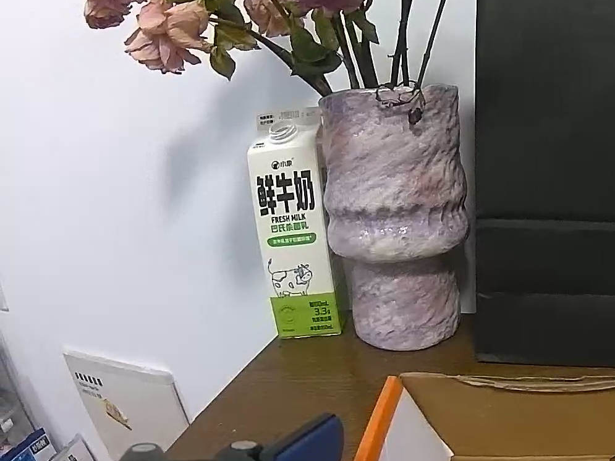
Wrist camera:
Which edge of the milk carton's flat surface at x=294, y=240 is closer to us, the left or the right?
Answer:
Right
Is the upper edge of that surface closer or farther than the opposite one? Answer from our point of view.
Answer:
Closer
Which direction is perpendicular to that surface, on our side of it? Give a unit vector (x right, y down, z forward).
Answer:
[-0.26, 0.23, -0.94]
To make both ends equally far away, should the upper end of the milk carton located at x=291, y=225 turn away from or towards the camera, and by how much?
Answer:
Turn it away from the camera by 10 degrees
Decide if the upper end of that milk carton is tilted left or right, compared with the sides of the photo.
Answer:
Left
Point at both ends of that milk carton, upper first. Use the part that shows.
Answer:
x=276, y=111 and x=313, y=339
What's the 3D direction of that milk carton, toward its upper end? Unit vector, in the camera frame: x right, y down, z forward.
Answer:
[-0.17, -0.97, -0.19]
